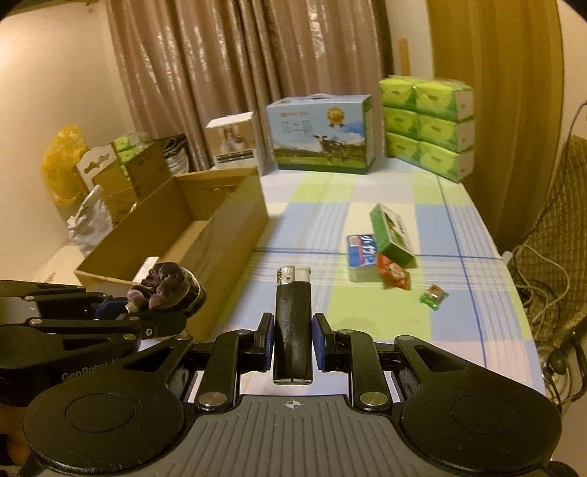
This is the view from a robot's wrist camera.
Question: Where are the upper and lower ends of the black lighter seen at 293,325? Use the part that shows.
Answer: 294,265 and 292,384

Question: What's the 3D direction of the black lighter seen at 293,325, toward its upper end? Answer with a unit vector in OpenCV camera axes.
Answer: x=0.02, y=-0.75, z=0.67

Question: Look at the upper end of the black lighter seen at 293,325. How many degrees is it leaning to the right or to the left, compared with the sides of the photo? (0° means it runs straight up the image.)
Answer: To the right by 1 degree.

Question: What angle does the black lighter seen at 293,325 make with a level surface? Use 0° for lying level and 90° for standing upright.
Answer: 11 degrees.

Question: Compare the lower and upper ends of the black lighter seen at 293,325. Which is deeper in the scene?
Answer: The upper end.

